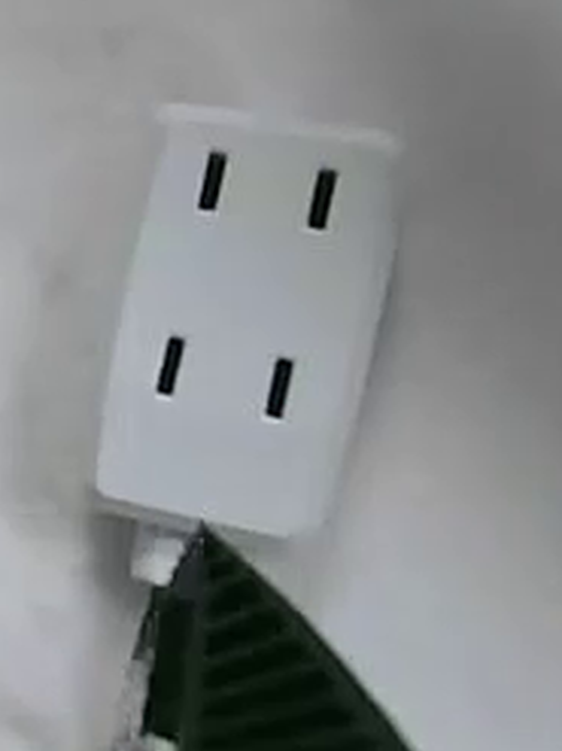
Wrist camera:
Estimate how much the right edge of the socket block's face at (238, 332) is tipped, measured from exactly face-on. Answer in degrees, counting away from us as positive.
4

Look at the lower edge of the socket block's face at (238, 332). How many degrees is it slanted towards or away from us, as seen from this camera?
4 degrees towards.

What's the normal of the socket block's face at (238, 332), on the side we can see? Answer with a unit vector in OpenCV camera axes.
x=0.10, y=-0.05, z=-0.99

